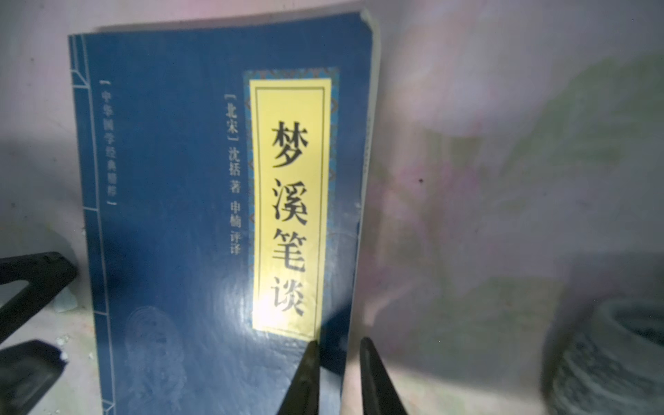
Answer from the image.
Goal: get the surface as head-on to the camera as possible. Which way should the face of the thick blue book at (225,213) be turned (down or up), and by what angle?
turn it 12° up
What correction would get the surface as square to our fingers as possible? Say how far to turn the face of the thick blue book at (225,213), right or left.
turn it 14° right
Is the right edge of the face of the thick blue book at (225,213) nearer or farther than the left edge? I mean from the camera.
nearer
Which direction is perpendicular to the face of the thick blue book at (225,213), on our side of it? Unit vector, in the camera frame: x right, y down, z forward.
(-0.23, 0.15, -0.96)
